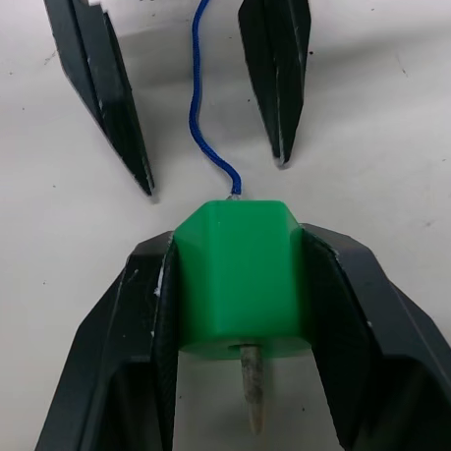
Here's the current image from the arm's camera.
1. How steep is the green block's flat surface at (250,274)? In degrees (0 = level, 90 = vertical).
10 deg
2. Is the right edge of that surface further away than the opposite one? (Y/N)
Y
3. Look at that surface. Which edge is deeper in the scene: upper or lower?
upper
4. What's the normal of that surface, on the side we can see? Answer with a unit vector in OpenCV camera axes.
(0.15, -0.45, -0.88)
